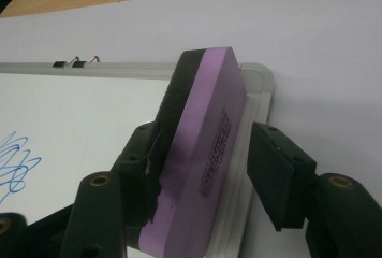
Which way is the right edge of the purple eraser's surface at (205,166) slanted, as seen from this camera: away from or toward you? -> away
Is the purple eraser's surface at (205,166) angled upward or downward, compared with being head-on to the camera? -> down
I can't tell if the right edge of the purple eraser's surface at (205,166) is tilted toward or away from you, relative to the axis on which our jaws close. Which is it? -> away
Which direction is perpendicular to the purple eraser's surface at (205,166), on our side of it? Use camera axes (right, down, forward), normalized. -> x=0.87, y=0.09, z=-0.49
